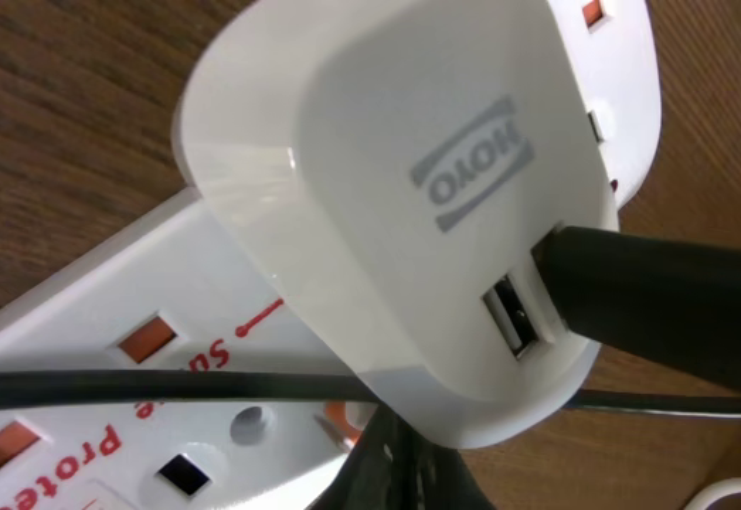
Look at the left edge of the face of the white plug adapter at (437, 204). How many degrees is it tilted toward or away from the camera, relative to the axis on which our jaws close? toward the camera by 30°
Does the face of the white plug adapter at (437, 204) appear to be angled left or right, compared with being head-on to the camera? right
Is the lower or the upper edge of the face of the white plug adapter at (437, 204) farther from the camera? the lower edge
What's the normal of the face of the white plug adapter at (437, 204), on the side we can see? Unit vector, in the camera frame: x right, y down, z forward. [0.42, 0.21, -0.88]
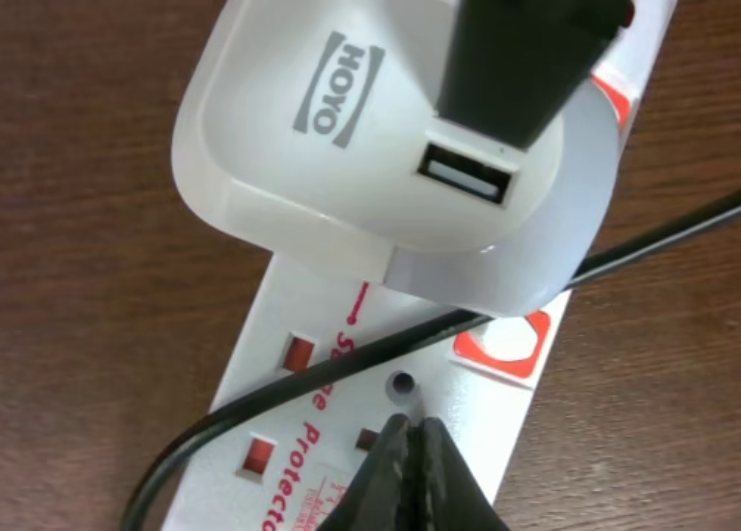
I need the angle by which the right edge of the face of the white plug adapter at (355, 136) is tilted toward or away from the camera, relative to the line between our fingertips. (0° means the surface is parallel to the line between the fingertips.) away from the camera by 4°
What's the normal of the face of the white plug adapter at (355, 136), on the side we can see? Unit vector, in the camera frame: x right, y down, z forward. [-0.04, -0.03, -1.00]
